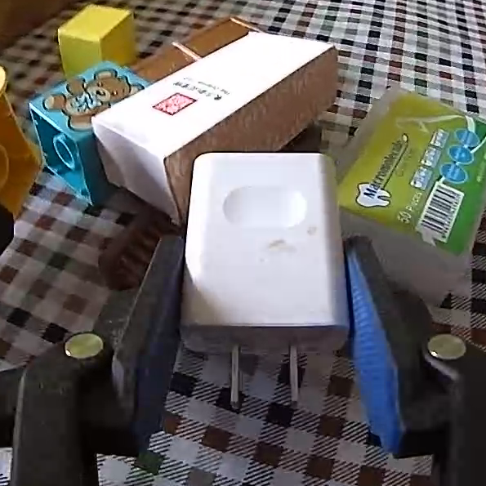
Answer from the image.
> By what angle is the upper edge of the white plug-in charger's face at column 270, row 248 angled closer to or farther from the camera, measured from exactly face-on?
28° farther
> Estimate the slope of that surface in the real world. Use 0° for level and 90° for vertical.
9°
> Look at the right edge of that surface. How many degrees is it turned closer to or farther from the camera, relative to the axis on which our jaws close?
0°
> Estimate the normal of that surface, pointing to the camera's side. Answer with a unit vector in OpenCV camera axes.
(-0.03, -0.47, -0.88)
